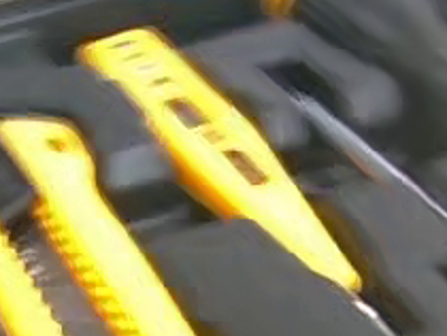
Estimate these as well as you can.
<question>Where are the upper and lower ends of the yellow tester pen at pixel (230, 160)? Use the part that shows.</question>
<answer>(102, 22) and (355, 295)</answer>
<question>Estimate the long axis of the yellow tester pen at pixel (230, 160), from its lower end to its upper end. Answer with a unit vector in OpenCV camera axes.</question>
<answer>(-0.45, -0.49, 0.75)</answer>
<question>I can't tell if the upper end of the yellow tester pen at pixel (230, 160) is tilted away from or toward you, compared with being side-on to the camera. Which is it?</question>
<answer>Away.</answer>
